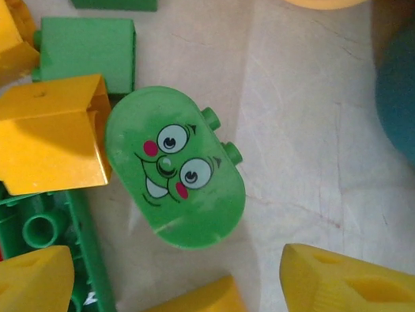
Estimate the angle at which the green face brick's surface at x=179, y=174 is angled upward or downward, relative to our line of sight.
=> Downward by 5°
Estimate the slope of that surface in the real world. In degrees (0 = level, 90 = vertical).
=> 0°
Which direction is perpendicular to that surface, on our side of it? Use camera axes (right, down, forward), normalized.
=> x=0.15, y=0.03, z=-0.99
